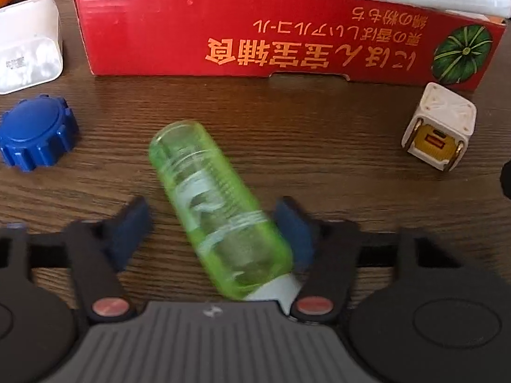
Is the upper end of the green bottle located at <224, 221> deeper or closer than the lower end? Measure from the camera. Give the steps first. Ends: upper <168, 125>; lower <282, 315>
Axis, lower to upper (right, down, forward): (-0.51, -0.74, 0.43)
Result: deeper
